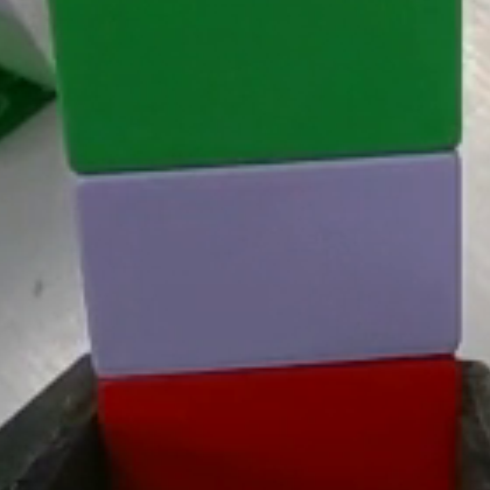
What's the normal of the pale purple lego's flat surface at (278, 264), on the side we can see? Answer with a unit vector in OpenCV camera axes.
[-0.01, 0.47, -0.88]

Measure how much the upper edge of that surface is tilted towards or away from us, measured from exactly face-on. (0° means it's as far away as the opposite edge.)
29 degrees towards.

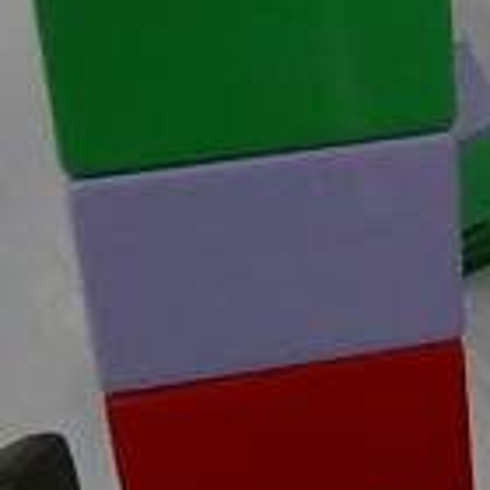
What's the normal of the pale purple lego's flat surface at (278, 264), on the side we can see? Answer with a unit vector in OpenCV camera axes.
[0.08, 0.37, -0.92]

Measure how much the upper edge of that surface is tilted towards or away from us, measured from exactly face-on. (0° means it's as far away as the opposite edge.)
23 degrees towards.

